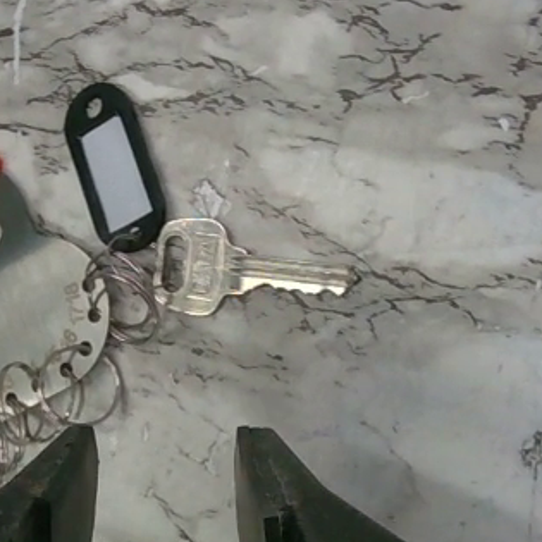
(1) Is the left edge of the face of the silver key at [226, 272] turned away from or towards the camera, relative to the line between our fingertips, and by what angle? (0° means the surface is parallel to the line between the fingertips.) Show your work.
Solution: Normal (right, down, forward): [-0.28, -0.06, -0.96]
Line between the fingertips: [0.99, 0.00, 0.10]
Result: 22 deg away from the camera
